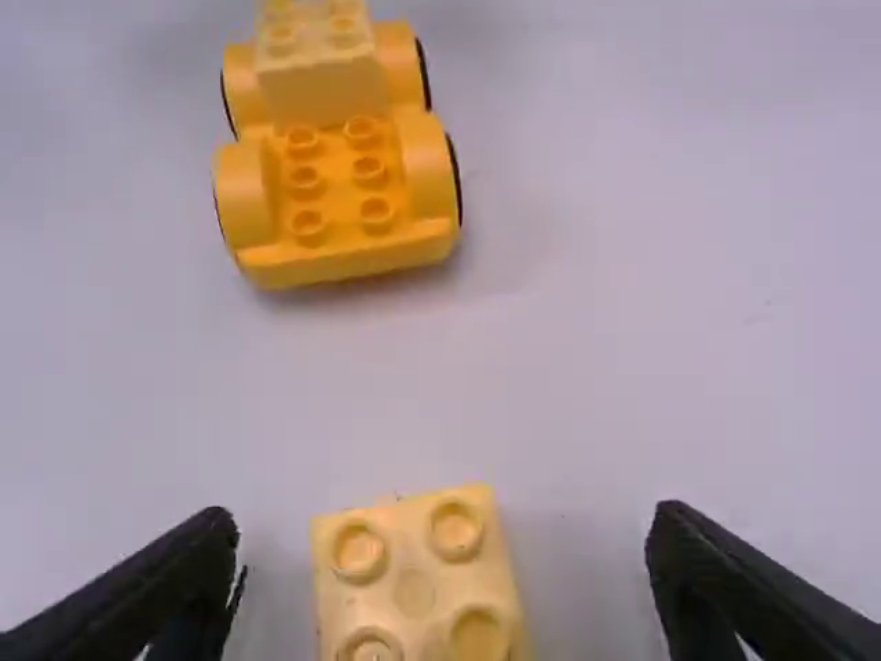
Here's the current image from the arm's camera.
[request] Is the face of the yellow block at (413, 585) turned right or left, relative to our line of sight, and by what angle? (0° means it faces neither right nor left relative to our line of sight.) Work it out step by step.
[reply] Normal (right, down, forward): (-0.05, -0.49, -0.87)
Result: Left by 6°.
